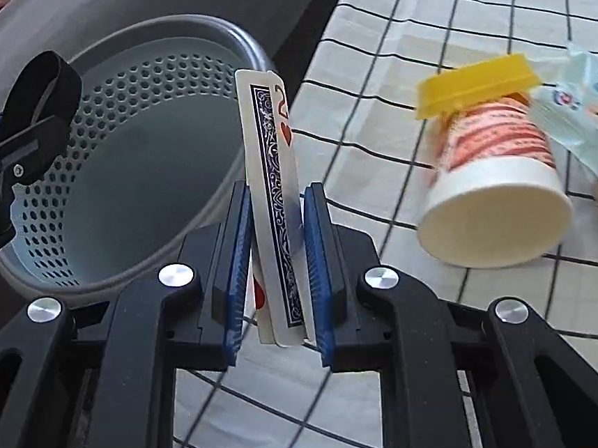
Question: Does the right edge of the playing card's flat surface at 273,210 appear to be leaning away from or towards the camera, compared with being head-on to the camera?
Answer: away from the camera

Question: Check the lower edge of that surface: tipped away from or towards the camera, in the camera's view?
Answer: towards the camera

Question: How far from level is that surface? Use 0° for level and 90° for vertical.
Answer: 47 degrees

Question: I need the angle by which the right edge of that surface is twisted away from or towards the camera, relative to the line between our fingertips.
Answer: away from the camera by 33 degrees

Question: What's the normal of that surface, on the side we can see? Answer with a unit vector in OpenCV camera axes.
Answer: x=0.58, y=-0.21, z=-0.79

